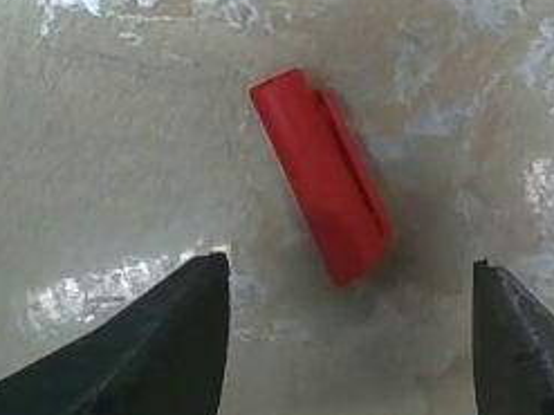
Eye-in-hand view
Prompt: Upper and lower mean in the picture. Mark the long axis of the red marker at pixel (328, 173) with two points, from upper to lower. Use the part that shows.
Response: (281, 74) and (375, 272)

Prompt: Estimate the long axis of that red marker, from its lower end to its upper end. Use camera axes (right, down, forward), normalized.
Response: [-0.43, -0.89, -0.17]

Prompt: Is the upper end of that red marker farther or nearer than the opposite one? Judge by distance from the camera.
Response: Nearer

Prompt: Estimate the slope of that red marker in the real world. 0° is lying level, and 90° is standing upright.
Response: 1 degree

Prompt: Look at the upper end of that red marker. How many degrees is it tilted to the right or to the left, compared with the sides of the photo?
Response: To the left by 25 degrees

